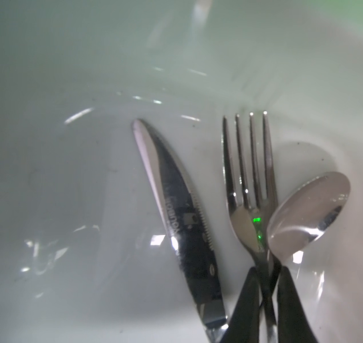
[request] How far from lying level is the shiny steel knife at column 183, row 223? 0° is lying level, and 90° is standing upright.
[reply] 1 degree
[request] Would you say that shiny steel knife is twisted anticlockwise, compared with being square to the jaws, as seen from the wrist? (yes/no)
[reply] yes
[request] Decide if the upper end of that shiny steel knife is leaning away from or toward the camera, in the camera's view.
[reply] toward
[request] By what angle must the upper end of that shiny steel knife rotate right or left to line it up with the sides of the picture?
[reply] turn it right by 19 degrees
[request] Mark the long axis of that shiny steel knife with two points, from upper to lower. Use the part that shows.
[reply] column 146, row 117 and column 223, row 337
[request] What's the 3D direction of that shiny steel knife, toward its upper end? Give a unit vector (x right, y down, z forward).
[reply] (-0.31, -0.95, -0.09)
